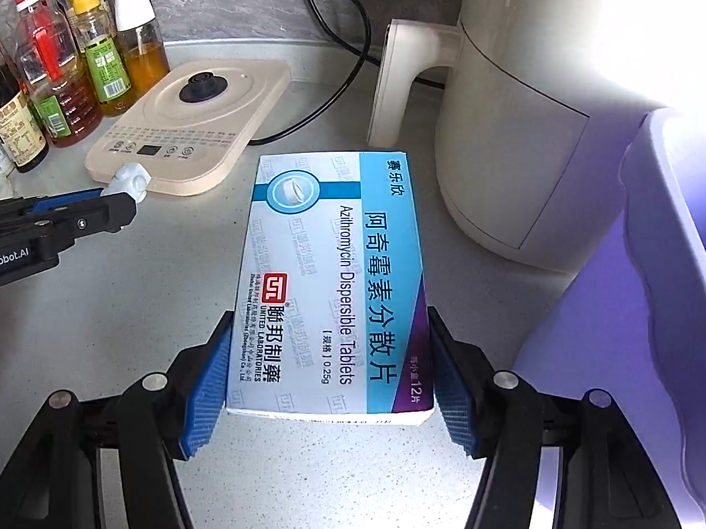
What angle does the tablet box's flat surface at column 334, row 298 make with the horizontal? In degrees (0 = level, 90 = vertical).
7°
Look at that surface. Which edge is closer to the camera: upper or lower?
lower
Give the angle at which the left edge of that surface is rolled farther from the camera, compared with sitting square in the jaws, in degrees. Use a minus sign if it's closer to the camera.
3
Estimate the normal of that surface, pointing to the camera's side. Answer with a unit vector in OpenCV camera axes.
(0.01, -0.43, -0.90)
